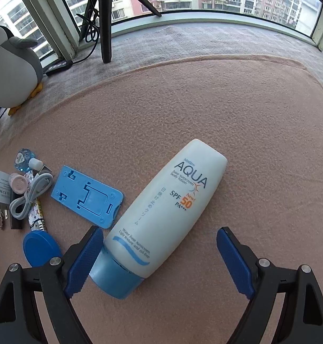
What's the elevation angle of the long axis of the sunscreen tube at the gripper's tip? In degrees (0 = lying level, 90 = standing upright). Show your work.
Ends: upper (211,146); lower (103,291)
Axis, lower to upper (right, down, forward): (0.59, -0.76, 0.26)
Up: (-0.10, -0.32, -0.94)
Result: 3°
